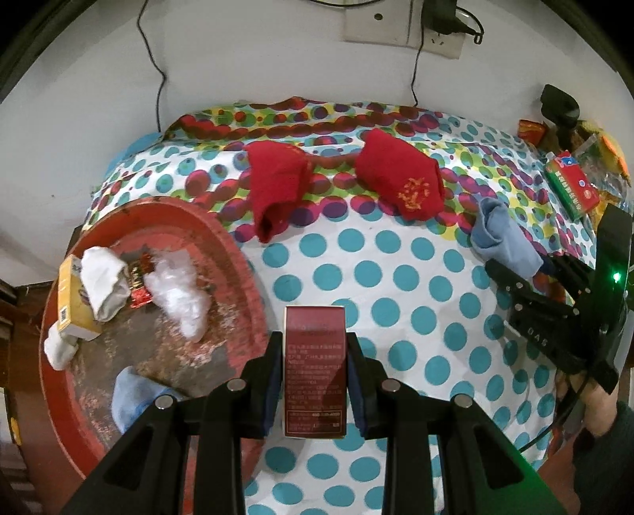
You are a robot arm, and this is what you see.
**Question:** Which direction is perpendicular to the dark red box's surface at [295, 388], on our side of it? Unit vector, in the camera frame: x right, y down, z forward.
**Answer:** (0.02, -0.45, -0.89)

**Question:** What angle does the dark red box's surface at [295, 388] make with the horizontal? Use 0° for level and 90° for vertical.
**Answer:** 3 deg

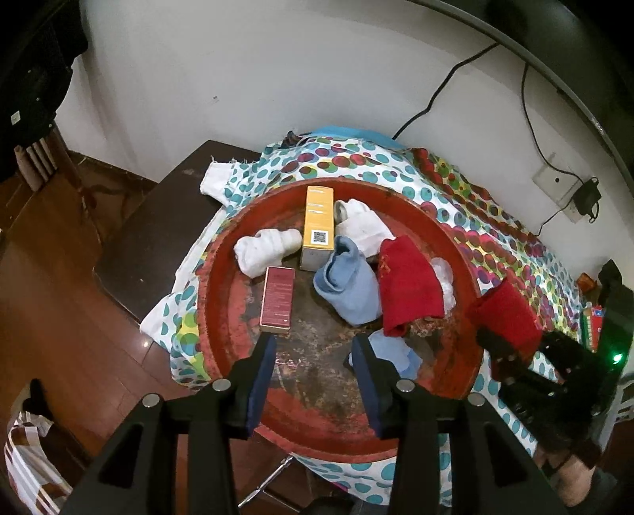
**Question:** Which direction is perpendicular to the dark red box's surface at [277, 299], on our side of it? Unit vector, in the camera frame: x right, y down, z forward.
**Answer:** (0.17, -0.48, -0.86)

